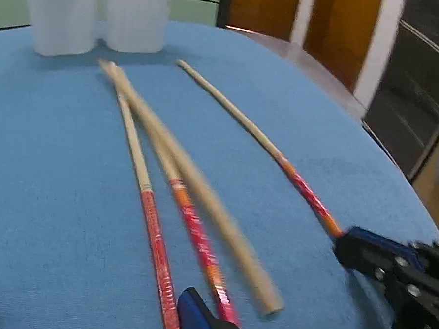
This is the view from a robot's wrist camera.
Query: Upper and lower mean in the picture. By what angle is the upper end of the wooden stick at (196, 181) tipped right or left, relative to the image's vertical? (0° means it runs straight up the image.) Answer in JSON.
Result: {"direction": "left", "degrees": 35}
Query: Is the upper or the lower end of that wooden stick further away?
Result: upper
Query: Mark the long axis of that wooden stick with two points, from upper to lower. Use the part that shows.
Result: (100, 60) and (276, 312)
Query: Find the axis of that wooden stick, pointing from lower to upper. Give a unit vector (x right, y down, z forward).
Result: (-0.54, -0.67, 0.51)
